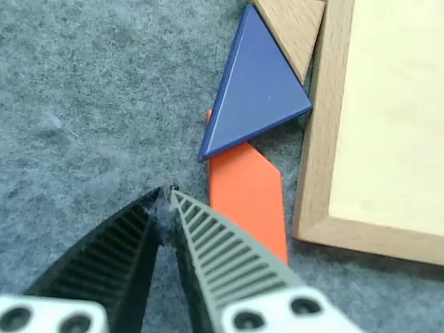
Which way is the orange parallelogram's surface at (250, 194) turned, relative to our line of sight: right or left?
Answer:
Right.
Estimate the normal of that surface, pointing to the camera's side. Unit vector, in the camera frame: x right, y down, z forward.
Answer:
[0.12, -0.19, -0.97]
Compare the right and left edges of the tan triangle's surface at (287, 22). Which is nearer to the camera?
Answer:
Left.
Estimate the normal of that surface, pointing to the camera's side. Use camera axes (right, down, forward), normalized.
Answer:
[0.10, -0.05, -0.99]
